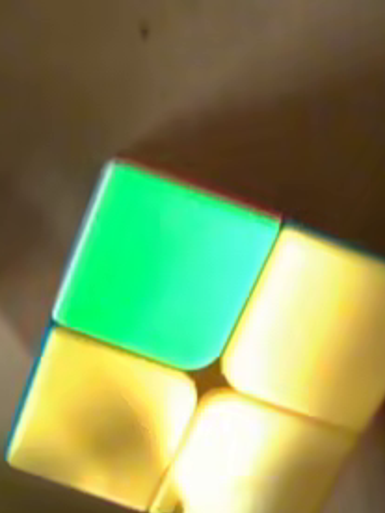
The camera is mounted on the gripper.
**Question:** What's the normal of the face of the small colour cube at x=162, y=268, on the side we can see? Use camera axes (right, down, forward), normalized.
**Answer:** x=0.13, y=0.21, z=-0.97

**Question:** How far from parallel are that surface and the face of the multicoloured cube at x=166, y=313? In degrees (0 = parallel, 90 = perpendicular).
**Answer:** 1°

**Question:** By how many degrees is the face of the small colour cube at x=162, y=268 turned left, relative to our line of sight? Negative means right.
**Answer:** -5

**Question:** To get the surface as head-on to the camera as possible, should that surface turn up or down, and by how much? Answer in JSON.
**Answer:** {"turn": "up", "degrees": 13}

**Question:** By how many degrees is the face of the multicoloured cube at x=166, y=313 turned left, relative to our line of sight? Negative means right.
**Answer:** -6

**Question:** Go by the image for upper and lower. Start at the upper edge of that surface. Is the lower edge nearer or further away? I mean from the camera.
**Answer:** further away

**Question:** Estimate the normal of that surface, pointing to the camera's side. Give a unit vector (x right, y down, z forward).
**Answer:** x=0.14, y=0.20, z=-0.97

